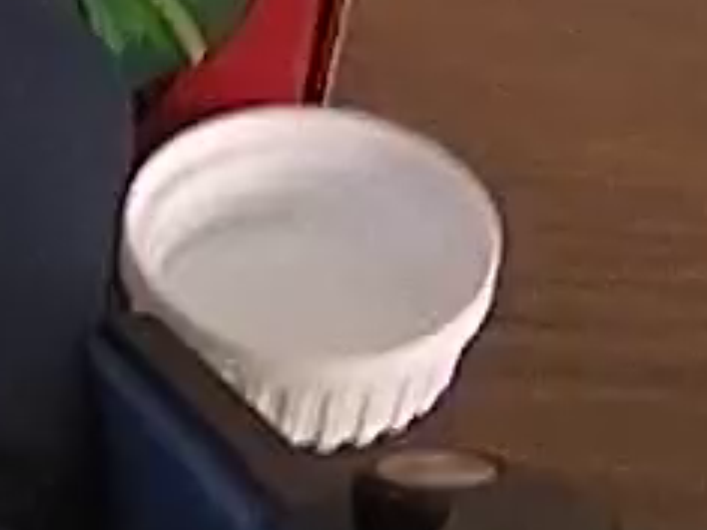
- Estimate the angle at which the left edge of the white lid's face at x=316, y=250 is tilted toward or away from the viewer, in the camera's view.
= 8° toward.
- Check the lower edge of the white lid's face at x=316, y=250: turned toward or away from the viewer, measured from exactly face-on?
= Toward.
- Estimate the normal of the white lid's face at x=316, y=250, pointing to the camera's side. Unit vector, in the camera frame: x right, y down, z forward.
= [0.11, -0.72, -0.69]
